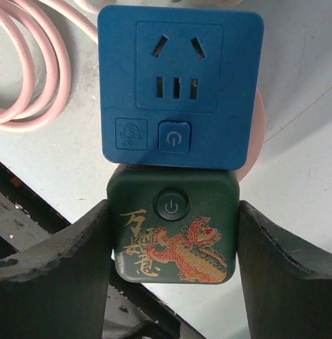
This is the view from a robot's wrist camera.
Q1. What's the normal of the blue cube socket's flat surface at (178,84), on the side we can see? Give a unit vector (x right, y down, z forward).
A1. (-0.07, 0.39, -0.92)

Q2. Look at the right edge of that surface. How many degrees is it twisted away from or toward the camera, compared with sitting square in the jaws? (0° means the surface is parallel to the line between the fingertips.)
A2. toward by 2 deg

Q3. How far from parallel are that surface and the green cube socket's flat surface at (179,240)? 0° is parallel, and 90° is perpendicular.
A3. 5 deg

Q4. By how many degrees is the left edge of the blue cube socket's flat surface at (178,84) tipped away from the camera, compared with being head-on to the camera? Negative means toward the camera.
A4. 2

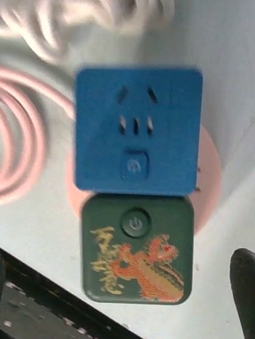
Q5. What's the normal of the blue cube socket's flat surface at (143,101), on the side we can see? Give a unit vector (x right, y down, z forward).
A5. (-0.08, 0.07, -0.99)

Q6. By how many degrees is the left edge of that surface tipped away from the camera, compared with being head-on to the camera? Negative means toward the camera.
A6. 2

